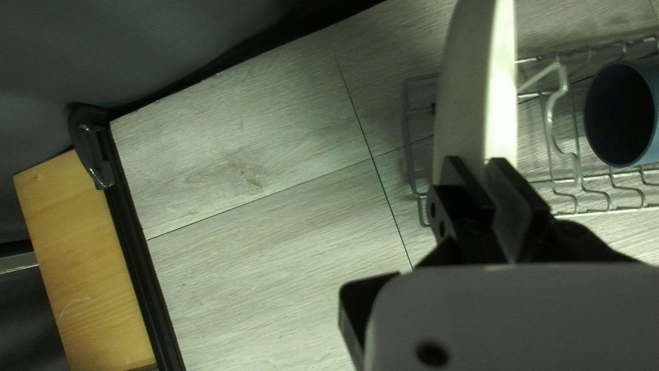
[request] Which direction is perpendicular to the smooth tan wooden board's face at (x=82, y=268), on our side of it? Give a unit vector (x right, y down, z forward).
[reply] x=-0.16, y=0.00, z=-0.99
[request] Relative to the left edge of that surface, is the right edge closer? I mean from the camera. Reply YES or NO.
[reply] YES
